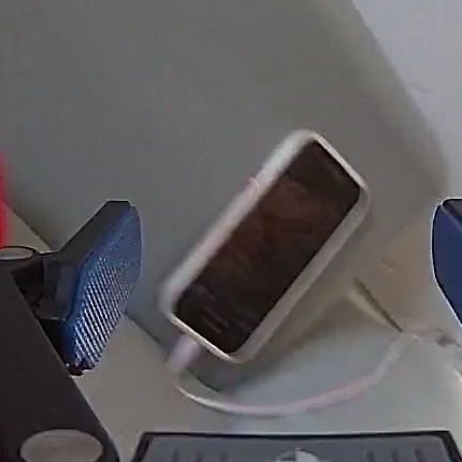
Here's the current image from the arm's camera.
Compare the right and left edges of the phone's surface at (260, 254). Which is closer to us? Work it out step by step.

Normal (right, down, forward): x=0.43, y=0.27, z=-0.86
Result: The left edge.

